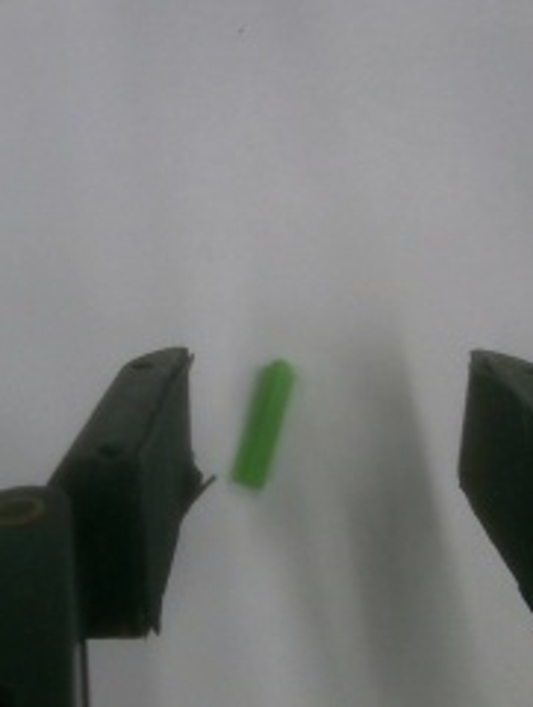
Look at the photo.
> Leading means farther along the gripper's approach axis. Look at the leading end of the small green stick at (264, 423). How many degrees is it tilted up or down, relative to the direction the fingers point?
64° up.
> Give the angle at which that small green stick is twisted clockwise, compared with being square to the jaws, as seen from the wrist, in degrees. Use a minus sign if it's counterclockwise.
16
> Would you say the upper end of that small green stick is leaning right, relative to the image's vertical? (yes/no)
Yes.
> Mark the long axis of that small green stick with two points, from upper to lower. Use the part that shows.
(280, 359) and (247, 487)
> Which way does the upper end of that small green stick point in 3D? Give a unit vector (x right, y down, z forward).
x=0.25, y=-0.96, z=0.13
